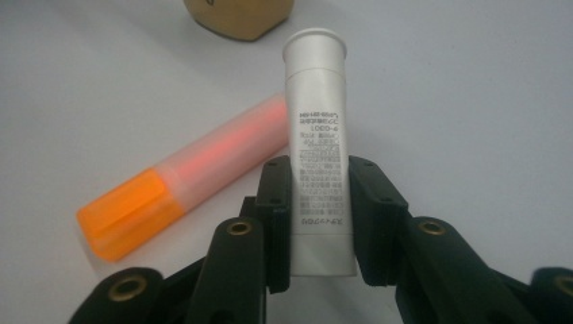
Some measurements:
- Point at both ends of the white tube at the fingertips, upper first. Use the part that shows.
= [313, 28] and [323, 276]
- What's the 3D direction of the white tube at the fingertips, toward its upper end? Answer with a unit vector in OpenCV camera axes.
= [-0.01, -0.96, 0.26]
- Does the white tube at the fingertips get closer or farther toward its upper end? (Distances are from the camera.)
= farther
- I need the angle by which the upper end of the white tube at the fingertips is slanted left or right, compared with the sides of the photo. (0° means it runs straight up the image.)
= 2 degrees left
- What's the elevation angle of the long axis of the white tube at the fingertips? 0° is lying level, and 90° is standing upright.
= 19 degrees
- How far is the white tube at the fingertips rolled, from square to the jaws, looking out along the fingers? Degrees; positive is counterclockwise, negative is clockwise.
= 1
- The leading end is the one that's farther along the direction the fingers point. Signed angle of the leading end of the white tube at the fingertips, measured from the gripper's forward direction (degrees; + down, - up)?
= -58
